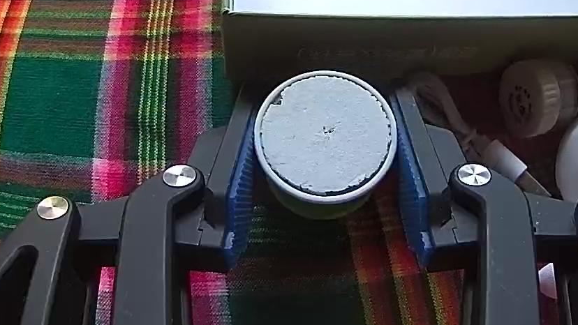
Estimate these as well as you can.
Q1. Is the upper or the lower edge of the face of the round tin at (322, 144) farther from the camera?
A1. Upper.

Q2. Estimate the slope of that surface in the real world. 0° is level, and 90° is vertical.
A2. 5 degrees.

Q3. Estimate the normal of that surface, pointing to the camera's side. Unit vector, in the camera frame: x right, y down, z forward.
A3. x=0.00, y=-0.25, z=-0.97

